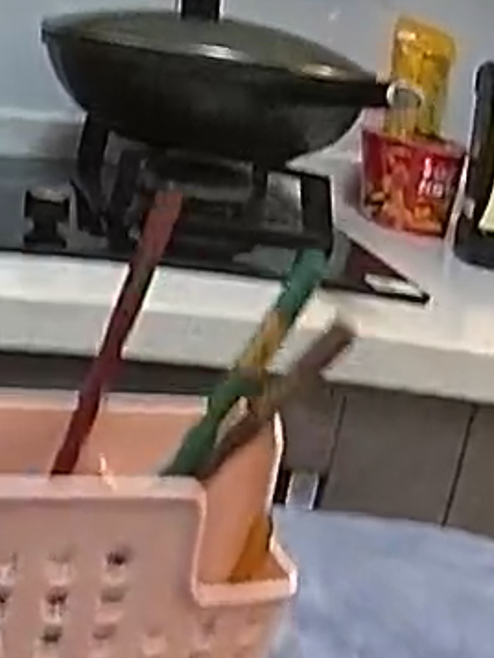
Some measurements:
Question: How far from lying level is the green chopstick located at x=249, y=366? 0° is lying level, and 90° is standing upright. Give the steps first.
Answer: Ends: upper x=324, y=250; lower x=171, y=481
Axis, lower to upper (right, down, forward): x=0.56, y=-0.82, z=-0.13
Up: x=0.20, y=-0.94, z=-0.28
Result: 67 degrees

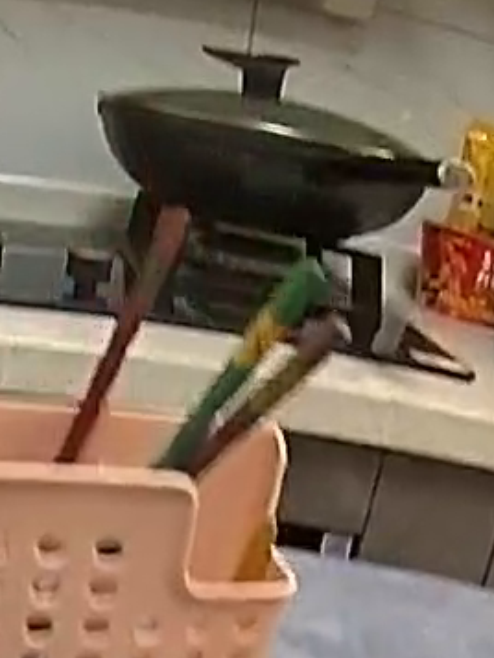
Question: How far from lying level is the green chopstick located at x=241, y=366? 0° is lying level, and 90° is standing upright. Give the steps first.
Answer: Ends: lower x=163, y=471; upper x=319, y=262
Axis, upper to lower (right, down, forward): x=-0.59, y=0.81, z=0.07
Up: x=0.22, y=-0.95, z=-0.21
Result: 66 degrees

